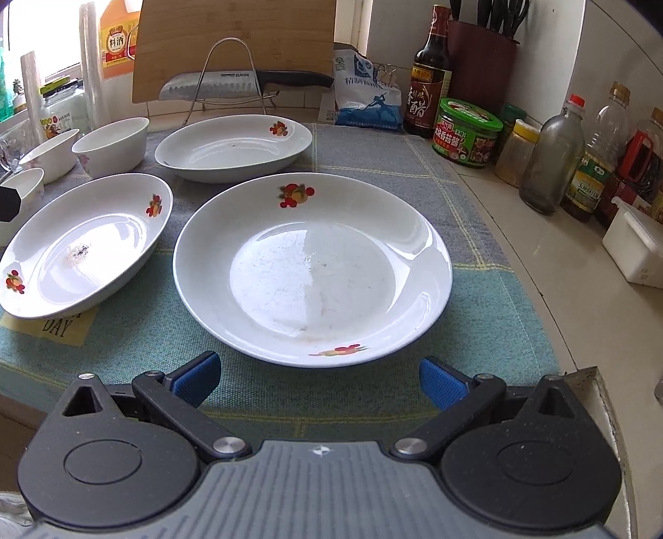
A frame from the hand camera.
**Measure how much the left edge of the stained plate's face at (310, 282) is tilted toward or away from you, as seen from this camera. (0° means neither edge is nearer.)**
3° toward

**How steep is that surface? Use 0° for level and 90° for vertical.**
1°

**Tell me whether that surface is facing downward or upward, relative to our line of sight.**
up

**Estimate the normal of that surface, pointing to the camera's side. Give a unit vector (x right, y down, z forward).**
[0.08, -0.71, -0.70]

